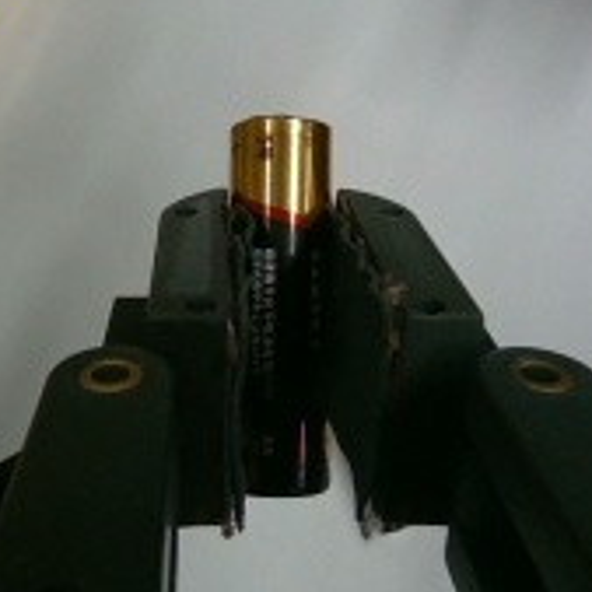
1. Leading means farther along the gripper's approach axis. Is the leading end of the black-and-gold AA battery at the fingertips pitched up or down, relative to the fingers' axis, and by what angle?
71° up
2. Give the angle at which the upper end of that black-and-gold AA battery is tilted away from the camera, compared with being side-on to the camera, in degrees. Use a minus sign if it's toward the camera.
-4
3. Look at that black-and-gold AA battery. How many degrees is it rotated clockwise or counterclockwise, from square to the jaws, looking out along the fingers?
1° clockwise
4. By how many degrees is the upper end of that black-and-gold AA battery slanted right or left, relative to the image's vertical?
0°
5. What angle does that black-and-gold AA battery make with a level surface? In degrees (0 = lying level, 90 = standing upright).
18°
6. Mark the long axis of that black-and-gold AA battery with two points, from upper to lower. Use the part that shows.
285,117 and 282,495
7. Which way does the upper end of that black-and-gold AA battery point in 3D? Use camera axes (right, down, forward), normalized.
[0.01, -1.00, -0.05]
